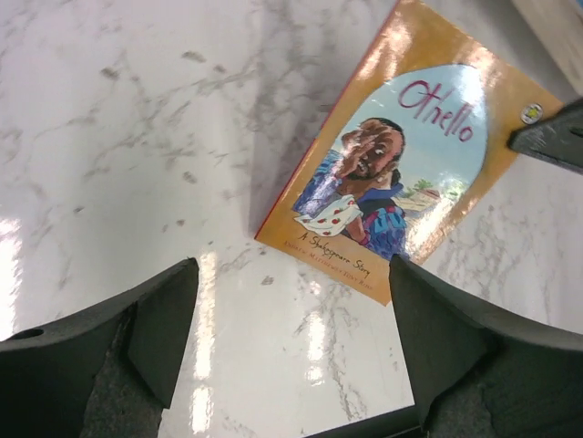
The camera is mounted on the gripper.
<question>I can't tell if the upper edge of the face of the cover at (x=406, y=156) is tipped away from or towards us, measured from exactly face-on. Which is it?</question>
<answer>towards</answer>
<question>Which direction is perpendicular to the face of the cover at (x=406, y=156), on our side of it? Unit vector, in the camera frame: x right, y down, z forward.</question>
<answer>(-0.05, 0.40, -0.92)</answer>
